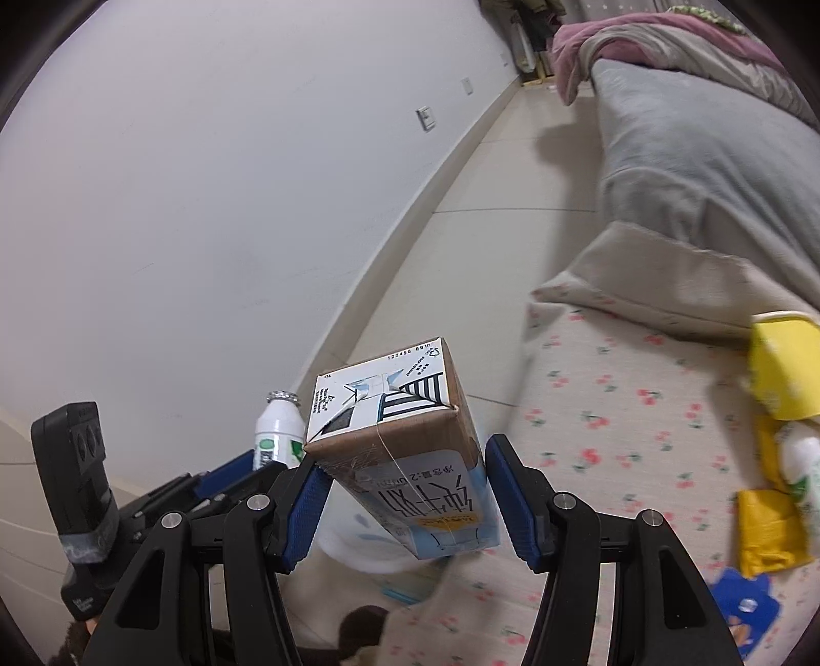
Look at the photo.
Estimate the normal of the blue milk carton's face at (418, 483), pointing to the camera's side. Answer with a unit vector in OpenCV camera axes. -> (0.02, 0.52, -0.86)
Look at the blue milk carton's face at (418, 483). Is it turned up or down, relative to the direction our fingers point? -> down
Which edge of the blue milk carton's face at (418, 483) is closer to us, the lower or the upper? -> the upper edge
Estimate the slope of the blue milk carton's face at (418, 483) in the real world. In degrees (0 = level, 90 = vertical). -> 71 degrees
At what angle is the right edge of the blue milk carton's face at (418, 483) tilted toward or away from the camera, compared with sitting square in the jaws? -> 1 degree away from the camera
